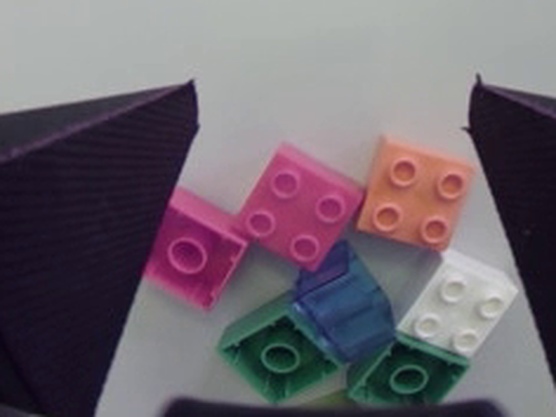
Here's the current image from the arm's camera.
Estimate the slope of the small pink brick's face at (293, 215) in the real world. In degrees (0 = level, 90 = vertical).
1 degree.

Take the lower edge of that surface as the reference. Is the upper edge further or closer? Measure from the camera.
Closer.

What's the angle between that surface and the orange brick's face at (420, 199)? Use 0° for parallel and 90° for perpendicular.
3 degrees.

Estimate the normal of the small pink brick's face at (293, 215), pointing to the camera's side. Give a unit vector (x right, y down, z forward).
x=-0.09, y=0.26, z=-0.96

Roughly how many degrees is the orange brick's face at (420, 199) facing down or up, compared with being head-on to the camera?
Down by 13 degrees.

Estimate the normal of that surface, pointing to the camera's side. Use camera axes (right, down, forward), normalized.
x=-0.13, y=0.24, z=-0.96

